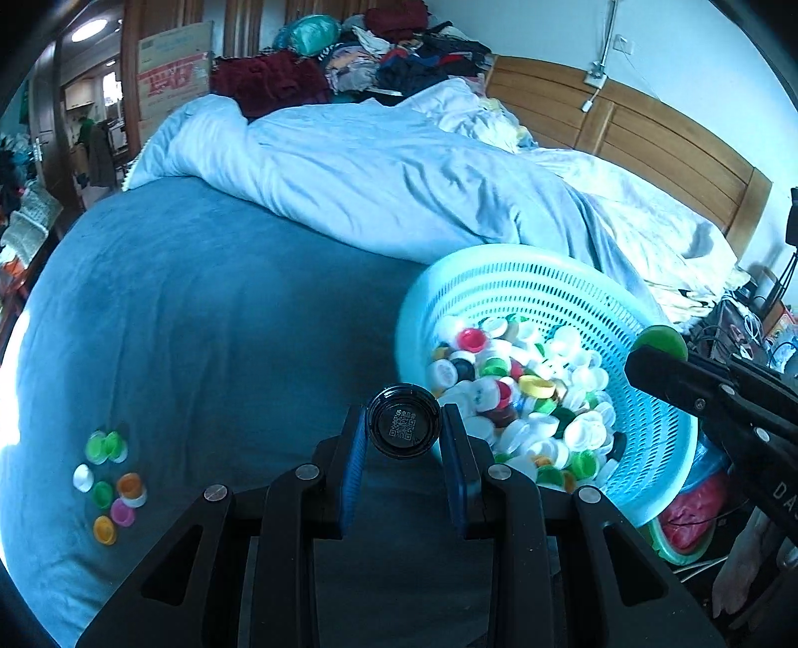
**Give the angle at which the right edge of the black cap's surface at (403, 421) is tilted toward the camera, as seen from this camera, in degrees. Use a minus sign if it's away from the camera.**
1

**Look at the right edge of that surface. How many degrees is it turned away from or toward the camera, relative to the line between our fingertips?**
toward the camera by 3°

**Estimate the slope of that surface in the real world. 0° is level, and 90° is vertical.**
19°

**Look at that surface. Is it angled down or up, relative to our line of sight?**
up

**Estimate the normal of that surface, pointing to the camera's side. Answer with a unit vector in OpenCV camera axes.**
(-0.04, -0.48, -0.88)

